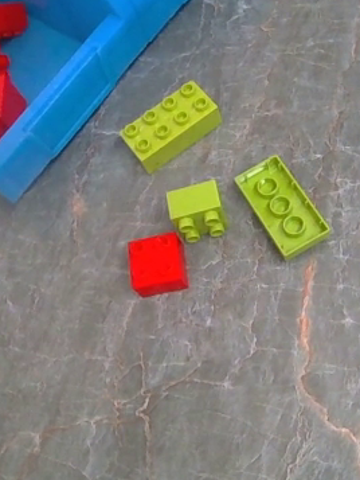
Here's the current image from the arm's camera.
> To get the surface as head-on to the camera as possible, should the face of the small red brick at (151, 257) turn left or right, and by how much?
turn it 16° right
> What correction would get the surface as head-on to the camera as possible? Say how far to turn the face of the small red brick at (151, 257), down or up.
turn it 16° down
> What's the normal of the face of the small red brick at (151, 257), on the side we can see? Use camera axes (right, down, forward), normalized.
x=-0.22, y=-0.30, z=-0.93
